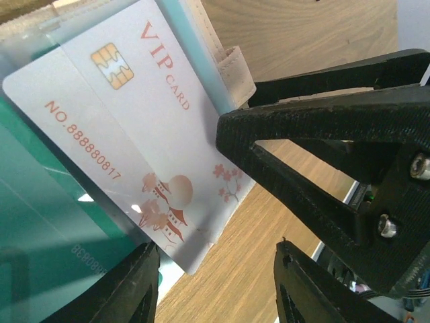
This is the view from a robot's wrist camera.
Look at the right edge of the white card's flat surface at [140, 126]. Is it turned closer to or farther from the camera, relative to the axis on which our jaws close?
farther from the camera
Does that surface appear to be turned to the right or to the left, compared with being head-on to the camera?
to the right
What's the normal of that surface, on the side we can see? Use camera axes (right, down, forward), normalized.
[0.69, 0.06, -0.72]
